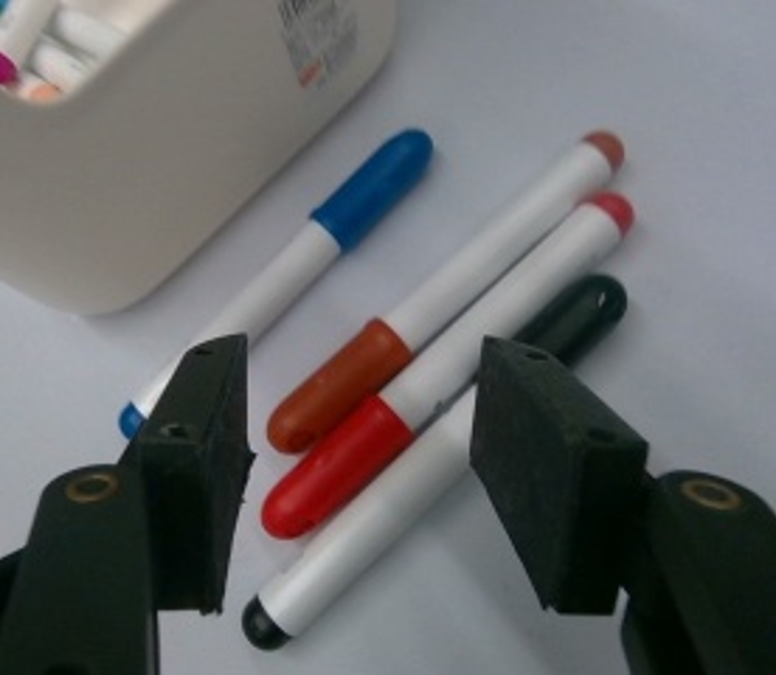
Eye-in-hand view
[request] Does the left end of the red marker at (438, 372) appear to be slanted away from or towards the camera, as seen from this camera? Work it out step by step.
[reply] Ends: left (269, 532); right (621, 197)
Axis, right to left (right, down, forward): (-0.72, 0.68, -0.16)
Result: towards the camera
